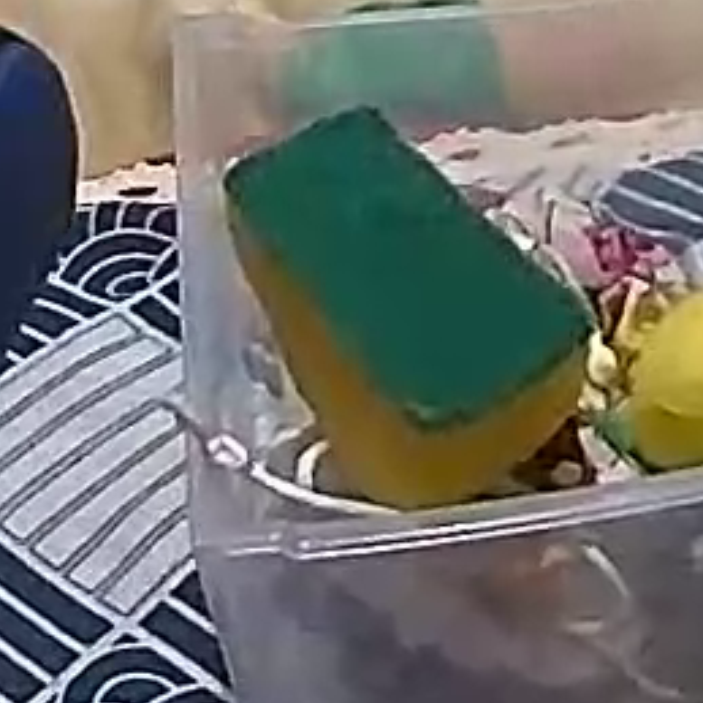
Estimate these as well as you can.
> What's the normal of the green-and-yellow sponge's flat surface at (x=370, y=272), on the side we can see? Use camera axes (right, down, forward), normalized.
(-0.25, -0.43, -0.87)
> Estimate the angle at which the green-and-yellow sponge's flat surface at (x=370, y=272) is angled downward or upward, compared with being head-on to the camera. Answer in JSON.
{"direction": "up", "degrees": 29}
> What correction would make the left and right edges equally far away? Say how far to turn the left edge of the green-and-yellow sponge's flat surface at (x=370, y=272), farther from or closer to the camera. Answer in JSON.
{"turn": "closer", "degrees": 16}
